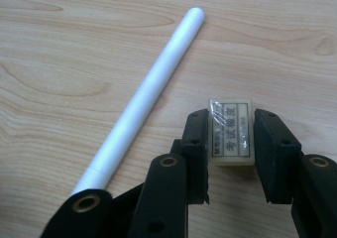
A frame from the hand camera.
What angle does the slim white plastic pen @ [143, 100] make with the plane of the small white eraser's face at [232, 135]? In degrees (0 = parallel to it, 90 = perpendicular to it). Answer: 5 deg
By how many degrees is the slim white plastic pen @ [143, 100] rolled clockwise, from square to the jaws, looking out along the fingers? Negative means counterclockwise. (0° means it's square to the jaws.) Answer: 30
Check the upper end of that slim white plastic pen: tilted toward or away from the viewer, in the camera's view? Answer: away
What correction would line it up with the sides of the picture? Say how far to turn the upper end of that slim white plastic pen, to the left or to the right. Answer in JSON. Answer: {"turn": "left", "degrees": 32}
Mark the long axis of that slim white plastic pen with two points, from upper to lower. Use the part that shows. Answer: [200, 9] and [83, 198]
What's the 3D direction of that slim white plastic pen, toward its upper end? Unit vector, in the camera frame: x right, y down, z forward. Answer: (0.47, -0.85, 0.22)
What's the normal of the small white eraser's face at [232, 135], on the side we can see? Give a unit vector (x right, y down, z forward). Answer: (-0.22, -0.27, -0.94)
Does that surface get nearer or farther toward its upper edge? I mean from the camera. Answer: farther
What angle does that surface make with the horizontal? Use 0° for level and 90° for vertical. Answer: 8 deg
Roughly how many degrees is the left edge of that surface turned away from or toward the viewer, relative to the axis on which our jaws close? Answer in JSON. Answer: {"direction": "away", "degrees": 3}
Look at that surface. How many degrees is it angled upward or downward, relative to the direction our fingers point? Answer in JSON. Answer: {"direction": "up", "degrees": 33}
